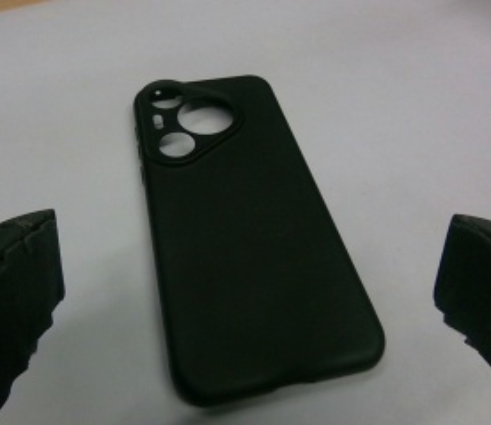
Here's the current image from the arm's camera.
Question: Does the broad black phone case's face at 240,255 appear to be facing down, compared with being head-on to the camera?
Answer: no

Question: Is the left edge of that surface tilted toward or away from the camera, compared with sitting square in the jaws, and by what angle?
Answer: 1 deg toward the camera

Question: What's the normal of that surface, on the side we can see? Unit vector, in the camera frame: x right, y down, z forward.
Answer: [0.08, -0.56, -0.82]

